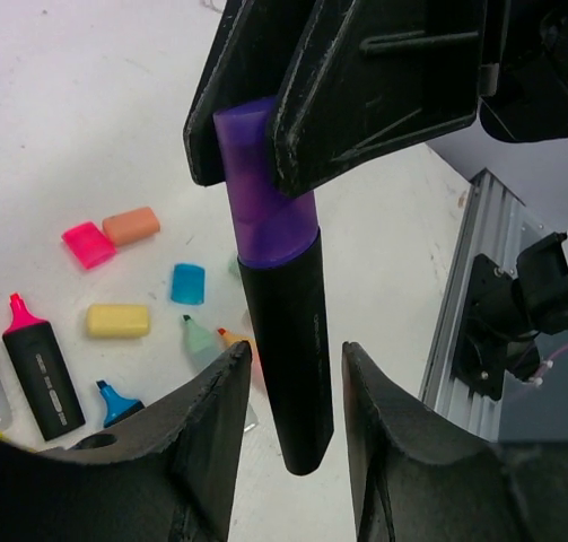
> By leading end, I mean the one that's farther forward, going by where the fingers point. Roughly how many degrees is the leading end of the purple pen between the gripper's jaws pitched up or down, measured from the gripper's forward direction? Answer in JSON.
{"direction": "up", "degrees": 72}
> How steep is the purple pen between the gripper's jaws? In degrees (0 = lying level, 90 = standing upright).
41°.
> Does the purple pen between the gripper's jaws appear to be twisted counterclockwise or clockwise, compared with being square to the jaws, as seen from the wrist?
Counterclockwise.
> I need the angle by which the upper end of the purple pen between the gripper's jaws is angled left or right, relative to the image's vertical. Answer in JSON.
{"direction": "left", "degrees": 12}
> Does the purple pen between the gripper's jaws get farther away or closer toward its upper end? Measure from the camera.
Closer.
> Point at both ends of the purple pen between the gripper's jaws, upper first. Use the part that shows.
(241, 102) and (321, 470)
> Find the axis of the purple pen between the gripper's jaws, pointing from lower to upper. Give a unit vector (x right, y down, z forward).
[-0.18, -0.86, -0.47]
